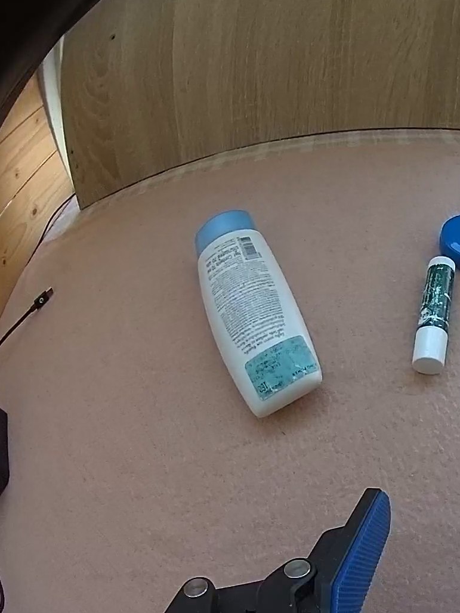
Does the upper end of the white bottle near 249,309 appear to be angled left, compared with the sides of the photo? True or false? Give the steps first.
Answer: Ends: upper 217,214; lower 291,402
Result: True
